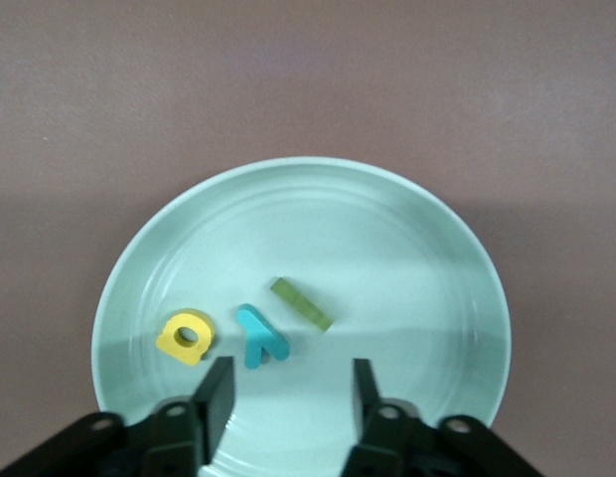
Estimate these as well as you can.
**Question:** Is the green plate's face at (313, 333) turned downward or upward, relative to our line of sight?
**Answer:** Down

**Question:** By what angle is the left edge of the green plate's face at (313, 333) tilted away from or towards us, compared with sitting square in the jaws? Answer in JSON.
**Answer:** {"direction": "towards", "degrees": 4}

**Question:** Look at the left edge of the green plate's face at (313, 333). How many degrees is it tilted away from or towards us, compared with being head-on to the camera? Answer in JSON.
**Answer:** {"direction": "towards", "degrees": 4}

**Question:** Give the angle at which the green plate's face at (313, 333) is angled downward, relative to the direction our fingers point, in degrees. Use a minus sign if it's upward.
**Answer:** 6

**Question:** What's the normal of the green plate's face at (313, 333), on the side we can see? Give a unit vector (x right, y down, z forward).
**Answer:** [0.04, 0.21, -0.98]

